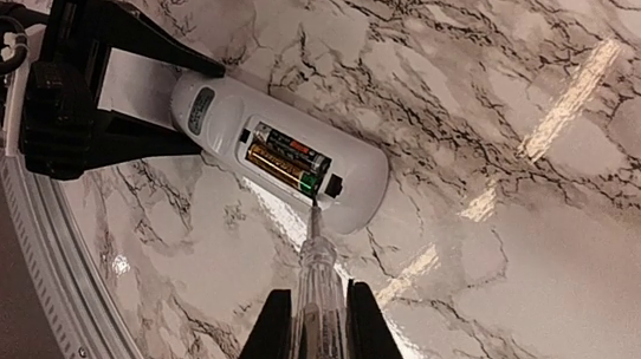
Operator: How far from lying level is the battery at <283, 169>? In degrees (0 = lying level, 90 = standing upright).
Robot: 0 degrees
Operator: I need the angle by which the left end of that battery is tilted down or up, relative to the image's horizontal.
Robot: Up by 31 degrees
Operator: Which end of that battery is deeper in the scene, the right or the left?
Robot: The left end
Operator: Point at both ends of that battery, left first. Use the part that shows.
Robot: <248, 148> and <317, 189>
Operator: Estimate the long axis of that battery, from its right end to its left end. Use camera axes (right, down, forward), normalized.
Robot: (-0.79, -0.45, 0.41)
